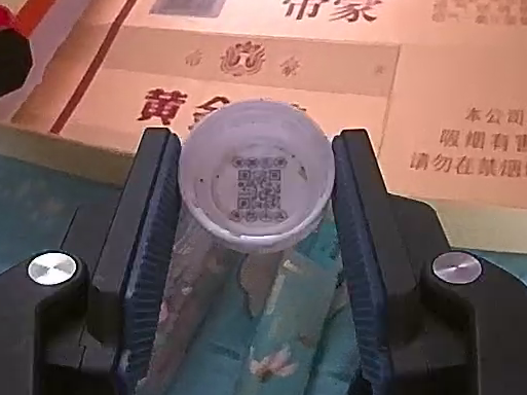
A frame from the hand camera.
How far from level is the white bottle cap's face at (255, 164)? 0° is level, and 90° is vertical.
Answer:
20°
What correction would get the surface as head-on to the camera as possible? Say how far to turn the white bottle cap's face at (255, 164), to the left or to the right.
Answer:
turn it right by 6°
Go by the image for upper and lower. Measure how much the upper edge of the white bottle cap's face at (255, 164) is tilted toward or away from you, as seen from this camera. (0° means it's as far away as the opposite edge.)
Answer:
away by 15°
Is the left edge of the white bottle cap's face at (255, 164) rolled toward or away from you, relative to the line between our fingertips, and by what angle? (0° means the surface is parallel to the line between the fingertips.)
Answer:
away by 5°
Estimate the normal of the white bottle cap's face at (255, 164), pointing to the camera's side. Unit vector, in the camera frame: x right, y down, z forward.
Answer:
[-0.09, -0.21, -0.97]
